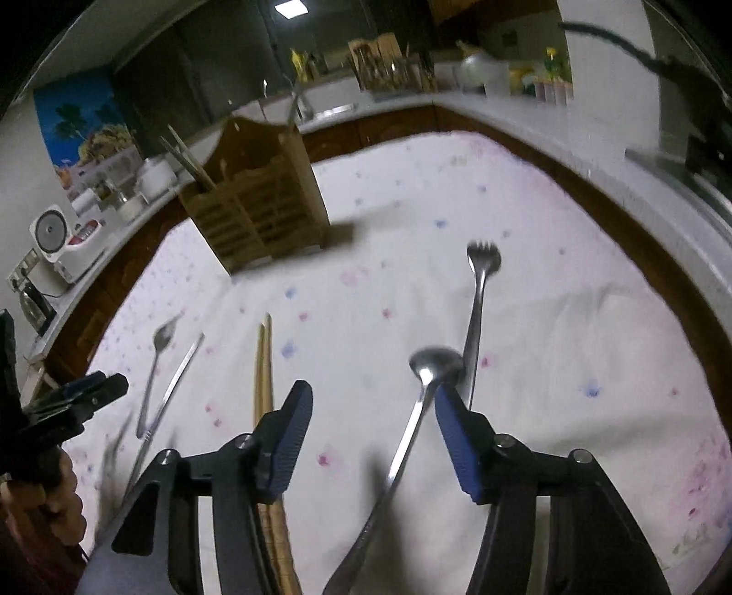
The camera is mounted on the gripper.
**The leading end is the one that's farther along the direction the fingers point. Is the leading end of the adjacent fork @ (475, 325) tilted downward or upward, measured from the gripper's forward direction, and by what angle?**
38 degrees upward

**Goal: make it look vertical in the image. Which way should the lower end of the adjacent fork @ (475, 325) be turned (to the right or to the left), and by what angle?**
Turn it 8 degrees to the right

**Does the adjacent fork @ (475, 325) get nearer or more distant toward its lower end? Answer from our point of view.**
Nearer

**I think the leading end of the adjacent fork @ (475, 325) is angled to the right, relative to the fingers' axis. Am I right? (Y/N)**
Y

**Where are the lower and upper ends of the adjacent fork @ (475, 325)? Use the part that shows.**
(461, 408) and (483, 242)

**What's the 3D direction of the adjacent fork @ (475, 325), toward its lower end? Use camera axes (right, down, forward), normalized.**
x=-0.34, y=0.72, z=-0.61

